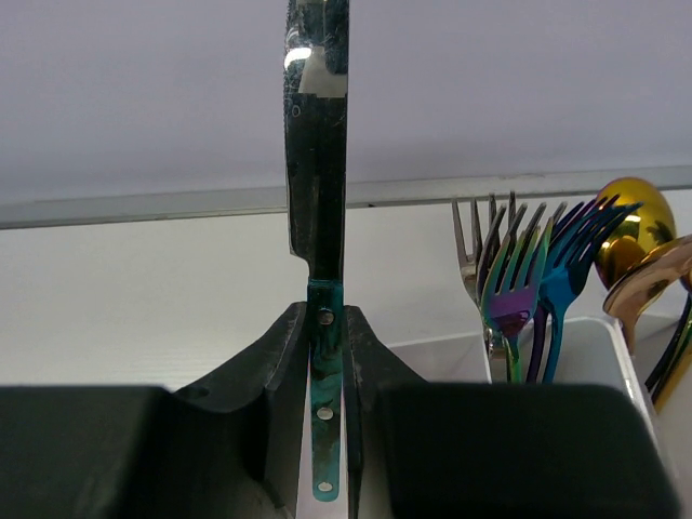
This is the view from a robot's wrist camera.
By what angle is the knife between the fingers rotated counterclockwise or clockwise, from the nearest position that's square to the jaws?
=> 1° counterclockwise
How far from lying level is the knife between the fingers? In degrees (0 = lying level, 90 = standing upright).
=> 51°
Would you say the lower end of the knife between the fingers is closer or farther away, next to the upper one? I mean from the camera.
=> Farther away
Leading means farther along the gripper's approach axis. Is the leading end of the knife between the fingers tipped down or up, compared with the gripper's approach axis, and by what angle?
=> 64° up
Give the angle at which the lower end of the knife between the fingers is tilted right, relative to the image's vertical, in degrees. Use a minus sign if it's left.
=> 2
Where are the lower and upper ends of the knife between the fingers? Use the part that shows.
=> column 329, row 501 and column 313, row 0
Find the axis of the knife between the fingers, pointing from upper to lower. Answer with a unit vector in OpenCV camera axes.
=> (0.00, 0.92, 0.40)
